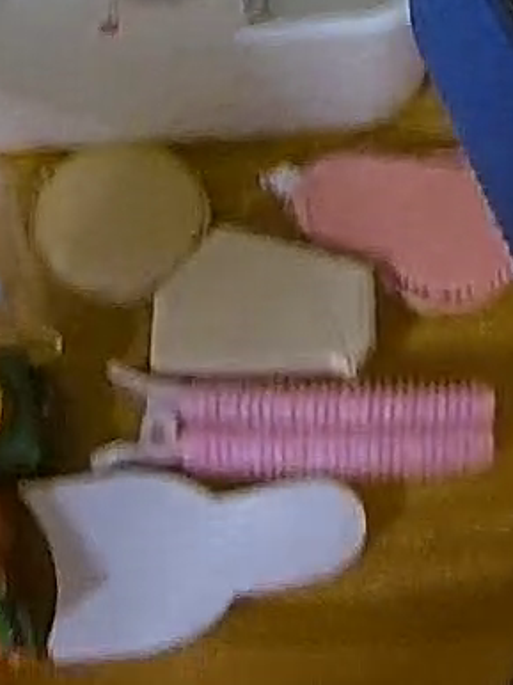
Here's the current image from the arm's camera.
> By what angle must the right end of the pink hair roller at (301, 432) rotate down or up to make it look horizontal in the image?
turn it 1 degree up
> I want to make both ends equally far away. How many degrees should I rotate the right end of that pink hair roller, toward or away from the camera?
turn it 2 degrees away from the camera
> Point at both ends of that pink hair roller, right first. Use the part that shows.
(498, 429) and (104, 419)
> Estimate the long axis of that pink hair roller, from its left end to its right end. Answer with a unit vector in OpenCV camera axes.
(1.00, 0.07, -0.07)
